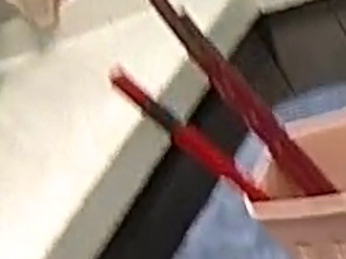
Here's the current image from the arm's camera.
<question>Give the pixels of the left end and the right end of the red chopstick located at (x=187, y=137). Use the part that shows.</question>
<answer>(x=110, y=72) and (x=265, y=200)</answer>
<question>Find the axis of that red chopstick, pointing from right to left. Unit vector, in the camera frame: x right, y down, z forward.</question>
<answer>(-0.76, -0.62, -0.20)</answer>
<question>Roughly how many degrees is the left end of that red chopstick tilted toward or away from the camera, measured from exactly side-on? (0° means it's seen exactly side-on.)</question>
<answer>toward by 13°</answer>
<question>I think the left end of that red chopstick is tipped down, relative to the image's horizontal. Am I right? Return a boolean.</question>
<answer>false</answer>
